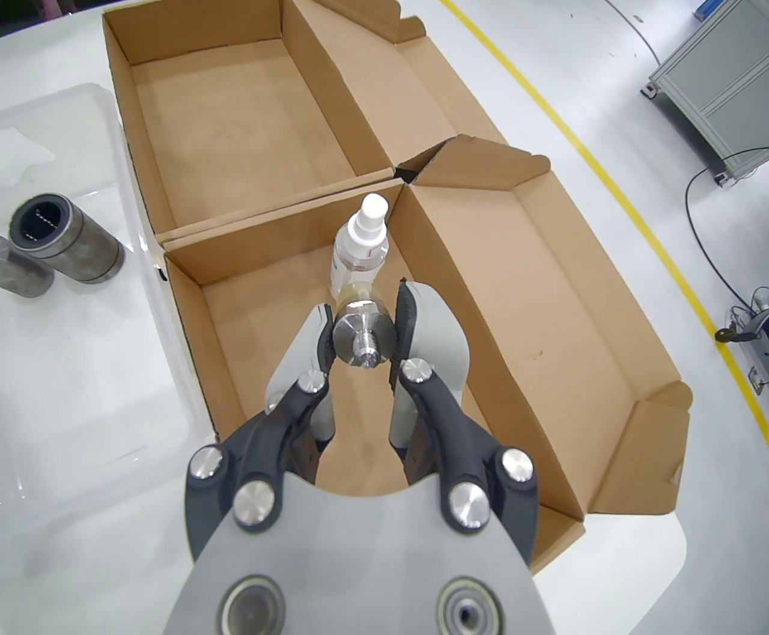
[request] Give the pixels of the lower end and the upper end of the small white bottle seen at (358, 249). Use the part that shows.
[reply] (334, 299) and (384, 196)
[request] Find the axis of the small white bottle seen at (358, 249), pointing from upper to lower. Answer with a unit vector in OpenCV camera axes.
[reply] x=-0.36, y=0.38, z=0.85
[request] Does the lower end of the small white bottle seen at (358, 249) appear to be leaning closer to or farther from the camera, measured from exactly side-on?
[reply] farther from the camera
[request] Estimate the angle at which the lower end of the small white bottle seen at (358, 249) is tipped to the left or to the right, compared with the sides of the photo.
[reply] 26 deg to the left
